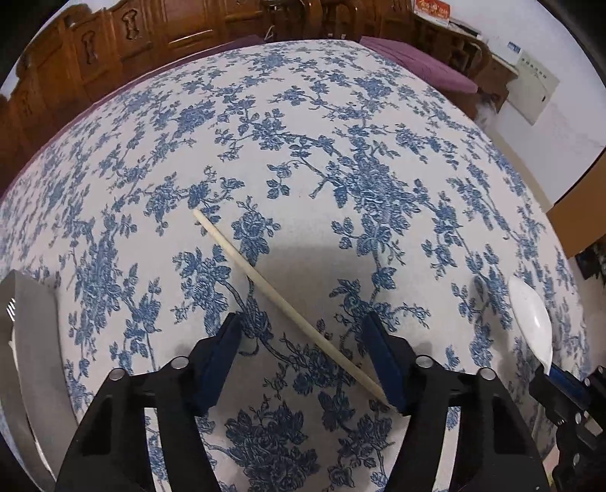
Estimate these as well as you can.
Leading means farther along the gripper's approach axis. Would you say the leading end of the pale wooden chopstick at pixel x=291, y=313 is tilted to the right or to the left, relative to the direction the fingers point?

left

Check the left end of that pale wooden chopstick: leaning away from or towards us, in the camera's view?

away

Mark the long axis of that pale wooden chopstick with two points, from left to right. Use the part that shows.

x=194, y=209 and x=396, y=407

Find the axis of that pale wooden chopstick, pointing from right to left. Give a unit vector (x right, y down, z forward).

[-0.71, -0.64, 0.29]

